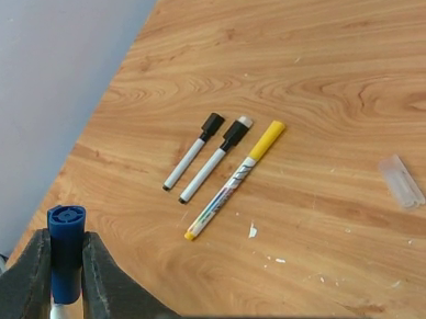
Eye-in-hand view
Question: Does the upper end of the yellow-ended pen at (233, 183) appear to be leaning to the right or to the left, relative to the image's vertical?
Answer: Right

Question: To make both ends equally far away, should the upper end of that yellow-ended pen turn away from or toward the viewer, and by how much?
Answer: Turn it 1° toward the viewer

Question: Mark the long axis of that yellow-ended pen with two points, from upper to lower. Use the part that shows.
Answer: (281, 123) and (187, 239)

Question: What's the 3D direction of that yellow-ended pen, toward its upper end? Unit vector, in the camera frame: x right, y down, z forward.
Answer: (0.60, -0.80, 0.03)

